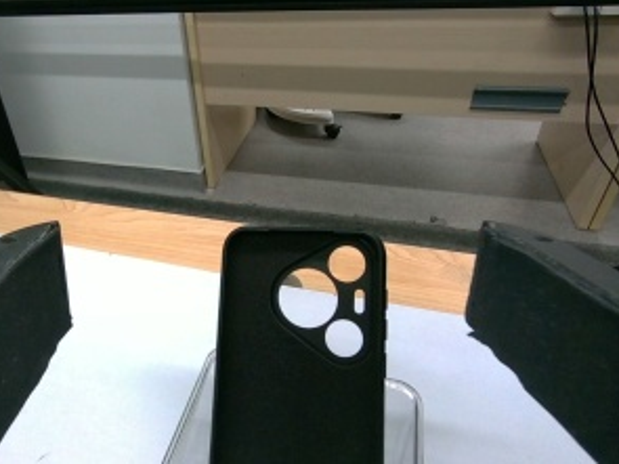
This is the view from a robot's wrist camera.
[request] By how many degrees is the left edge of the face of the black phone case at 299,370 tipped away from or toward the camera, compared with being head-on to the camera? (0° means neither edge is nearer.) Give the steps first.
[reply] Normal (right, down, forward): [-0.08, -0.16, -0.98]
Result: Away by 6 deg.
